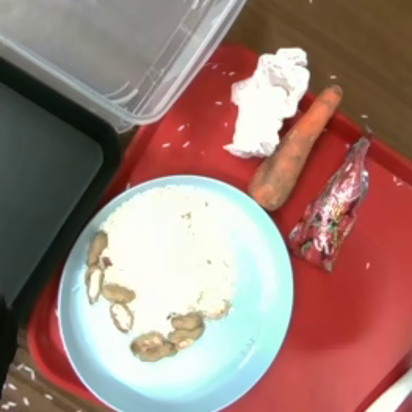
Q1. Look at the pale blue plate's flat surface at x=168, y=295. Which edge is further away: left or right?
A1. The right edge.

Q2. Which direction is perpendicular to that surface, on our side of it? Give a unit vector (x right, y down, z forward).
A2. x=0.27, y=-0.01, z=-0.96

